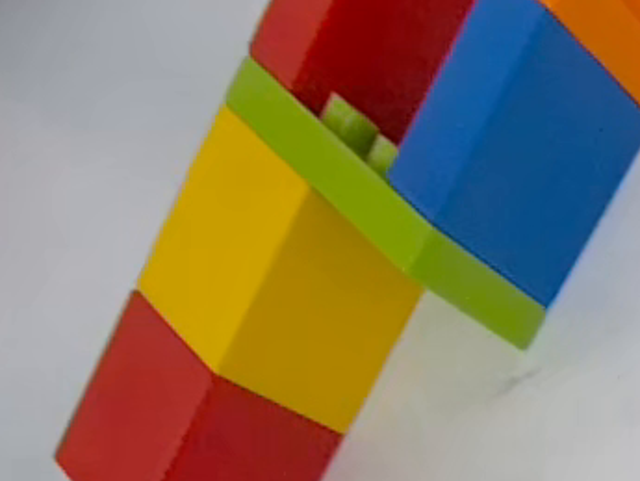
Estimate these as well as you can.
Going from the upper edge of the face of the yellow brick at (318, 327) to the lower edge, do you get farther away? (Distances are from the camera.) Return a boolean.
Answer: true
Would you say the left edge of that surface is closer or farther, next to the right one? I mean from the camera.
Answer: closer
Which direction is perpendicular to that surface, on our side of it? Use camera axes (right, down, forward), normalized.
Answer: x=0.48, y=0.42, z=-0.77
